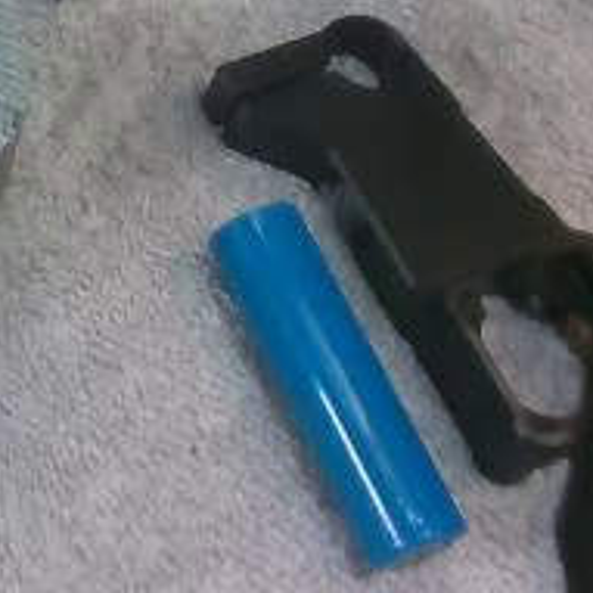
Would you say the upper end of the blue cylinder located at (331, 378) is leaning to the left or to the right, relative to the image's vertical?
Left
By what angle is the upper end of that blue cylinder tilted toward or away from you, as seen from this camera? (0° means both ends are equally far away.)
10 degrees away
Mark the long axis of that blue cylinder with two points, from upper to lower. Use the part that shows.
(244, 213) and (422, 555)
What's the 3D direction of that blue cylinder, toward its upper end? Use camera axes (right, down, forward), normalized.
[-0.43, -0.88, 0.22]
